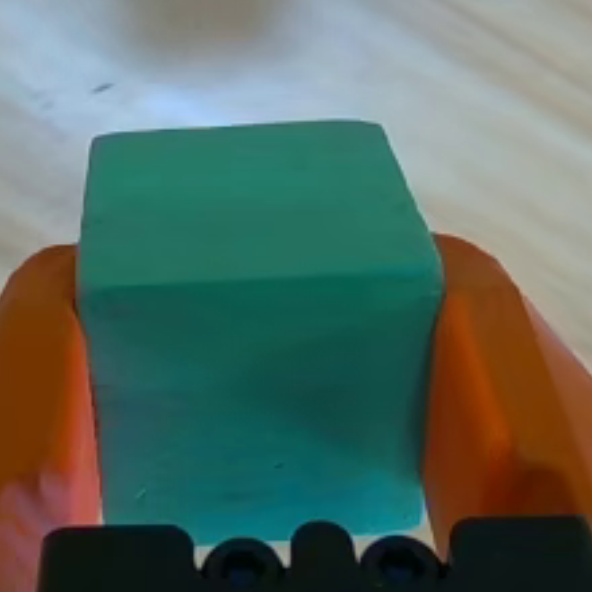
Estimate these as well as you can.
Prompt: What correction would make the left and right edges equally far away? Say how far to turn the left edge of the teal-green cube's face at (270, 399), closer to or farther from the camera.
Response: turn it farther from the camera by 6 degrees

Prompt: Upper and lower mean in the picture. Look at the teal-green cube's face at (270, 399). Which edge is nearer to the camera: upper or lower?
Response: the upper edge

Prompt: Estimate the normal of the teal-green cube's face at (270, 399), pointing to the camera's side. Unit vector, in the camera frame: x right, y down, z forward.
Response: [0.11, 0.50, -0.86]

